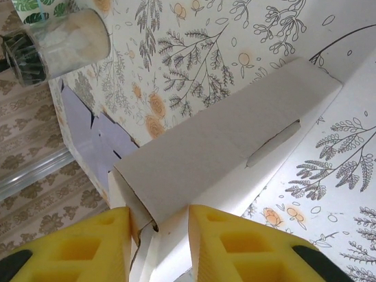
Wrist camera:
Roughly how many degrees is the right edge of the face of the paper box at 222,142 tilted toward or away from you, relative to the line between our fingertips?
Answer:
9 degrees away
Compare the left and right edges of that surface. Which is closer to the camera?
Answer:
left
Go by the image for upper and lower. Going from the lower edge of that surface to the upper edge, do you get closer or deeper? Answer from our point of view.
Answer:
deeper
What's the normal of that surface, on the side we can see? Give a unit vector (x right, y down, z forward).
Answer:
[0.23, -0.55, -0.81]
